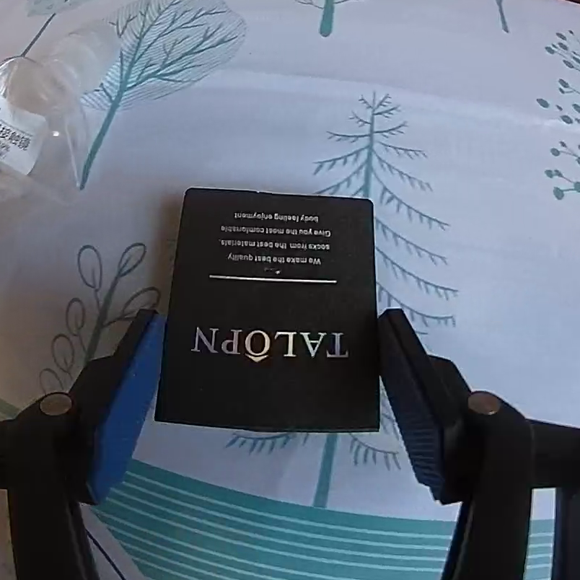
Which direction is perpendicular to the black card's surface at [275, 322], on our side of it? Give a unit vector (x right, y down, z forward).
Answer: [0.01, -0.31, -0.95]
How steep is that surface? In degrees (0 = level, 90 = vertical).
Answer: 5°
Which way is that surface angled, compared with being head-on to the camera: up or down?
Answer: up
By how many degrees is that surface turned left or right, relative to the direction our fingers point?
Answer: left by 3°
